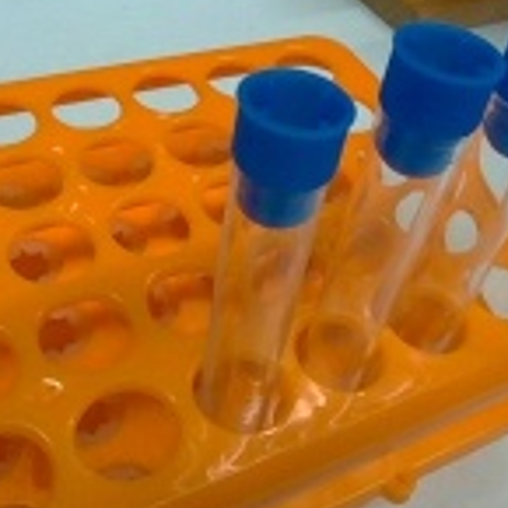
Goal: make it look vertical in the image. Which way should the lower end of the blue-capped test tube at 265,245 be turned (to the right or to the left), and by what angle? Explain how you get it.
Ends: lower 229,428; upper 299,71
Result: Turn it to the right by 11 degrees
